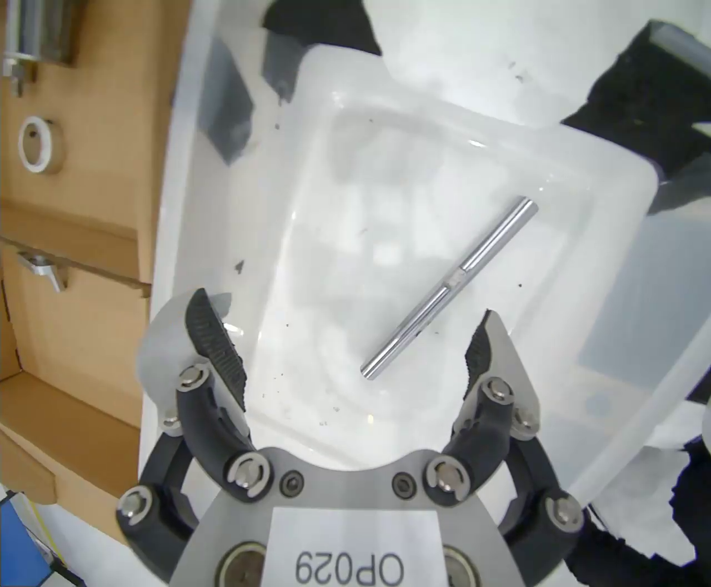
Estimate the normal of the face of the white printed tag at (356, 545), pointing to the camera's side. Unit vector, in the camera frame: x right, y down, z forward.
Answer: x=0.02, y=-0.87, z=-0.49
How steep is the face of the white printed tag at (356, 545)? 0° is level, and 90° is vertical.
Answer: 75°
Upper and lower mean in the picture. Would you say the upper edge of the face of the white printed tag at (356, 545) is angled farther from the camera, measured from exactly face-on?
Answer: yes
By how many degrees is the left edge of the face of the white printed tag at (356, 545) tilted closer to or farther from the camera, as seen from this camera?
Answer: 2° closer
